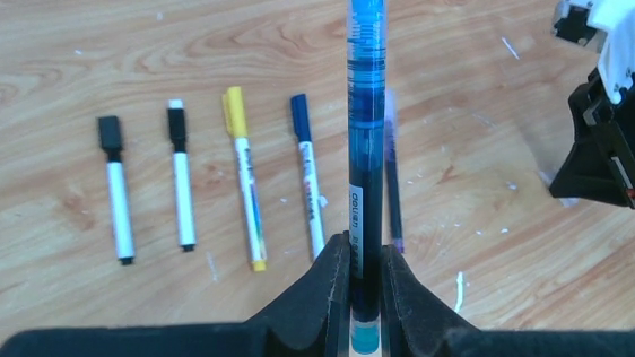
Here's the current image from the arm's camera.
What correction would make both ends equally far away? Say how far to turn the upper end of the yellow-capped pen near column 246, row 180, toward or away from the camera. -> Turn it 15 deg toward the camera
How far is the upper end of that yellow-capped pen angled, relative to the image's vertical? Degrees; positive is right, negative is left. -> -9
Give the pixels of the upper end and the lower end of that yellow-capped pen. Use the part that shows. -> column 231, row 87 and column 262, row 271
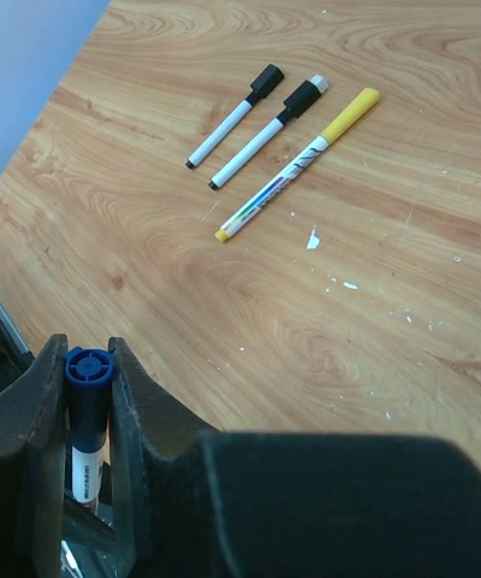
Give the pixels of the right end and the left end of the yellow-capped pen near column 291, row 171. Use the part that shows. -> column 377, row 91 and column 218, row 238
